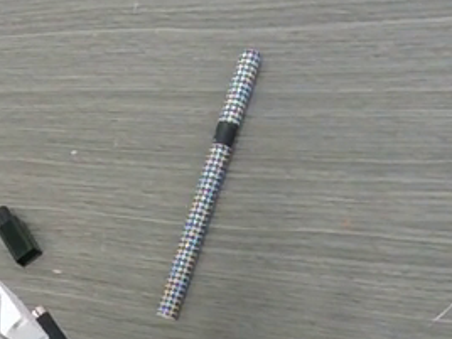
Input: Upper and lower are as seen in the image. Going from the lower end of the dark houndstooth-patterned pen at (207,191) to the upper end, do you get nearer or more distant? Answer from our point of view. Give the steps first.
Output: Ends: upper (253,49); lower (166,318)
Axis, lower to upper (right, down, forward): x=0.26, y=-0.92, z=0.30
Result: More distant.
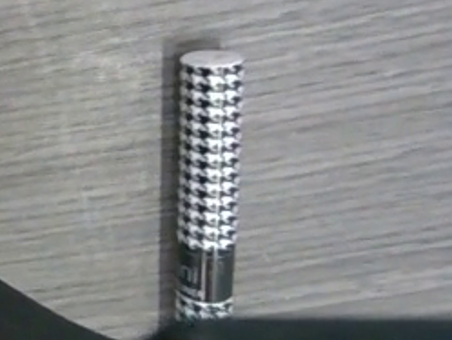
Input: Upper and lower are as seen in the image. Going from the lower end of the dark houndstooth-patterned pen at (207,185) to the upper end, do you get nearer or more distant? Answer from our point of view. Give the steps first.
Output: Ends: upper (210,49); lower (204,324)
Axis, lower to upper (right, down, forward): x=0.04, y=-0.92, z=-0.40
Result: Nearer.
